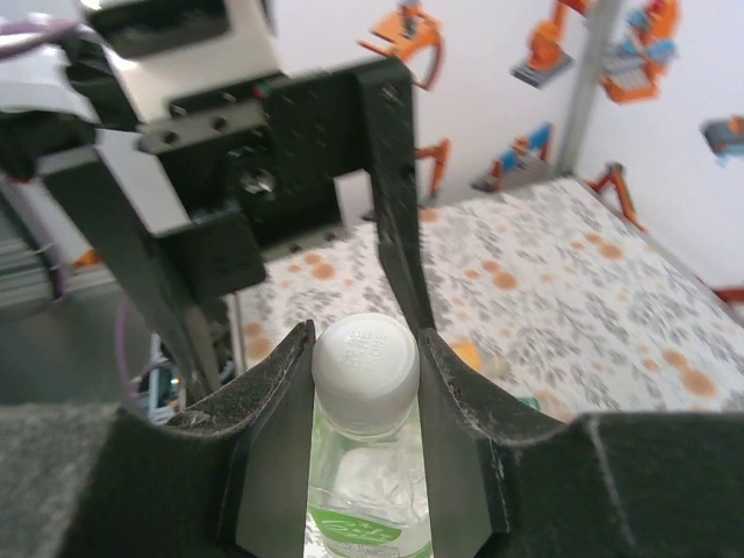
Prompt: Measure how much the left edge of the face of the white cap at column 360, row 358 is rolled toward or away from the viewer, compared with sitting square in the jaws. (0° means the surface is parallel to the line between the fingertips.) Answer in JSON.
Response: {"direction": "away", "degrees": 6}

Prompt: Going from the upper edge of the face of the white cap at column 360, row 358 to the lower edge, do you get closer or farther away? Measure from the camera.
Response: closer

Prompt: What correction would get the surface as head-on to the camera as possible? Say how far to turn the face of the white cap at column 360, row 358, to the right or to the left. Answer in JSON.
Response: {"turn": "right", "degrees": 9}

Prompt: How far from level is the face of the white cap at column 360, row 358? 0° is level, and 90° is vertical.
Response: 3 deg

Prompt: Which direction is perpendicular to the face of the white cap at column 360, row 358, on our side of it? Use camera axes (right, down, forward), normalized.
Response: [-0.11, -0.71, -0.70]

